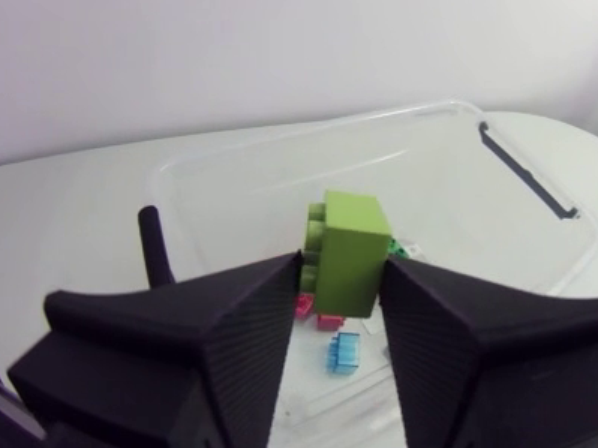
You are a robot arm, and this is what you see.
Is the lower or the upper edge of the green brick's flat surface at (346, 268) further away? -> The lower edge
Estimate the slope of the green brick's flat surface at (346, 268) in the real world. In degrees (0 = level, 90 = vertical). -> 59°
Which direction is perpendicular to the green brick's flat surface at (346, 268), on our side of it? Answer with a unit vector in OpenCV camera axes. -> [-0.04, 0.37, -0.93]
